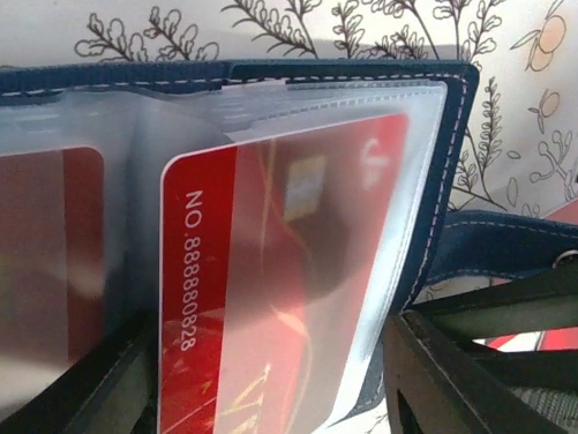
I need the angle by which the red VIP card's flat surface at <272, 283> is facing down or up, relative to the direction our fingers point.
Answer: down by 5°
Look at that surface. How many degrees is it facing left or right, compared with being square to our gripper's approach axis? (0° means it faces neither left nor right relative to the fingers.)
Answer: right by 38°
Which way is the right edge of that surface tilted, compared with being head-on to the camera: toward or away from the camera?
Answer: away
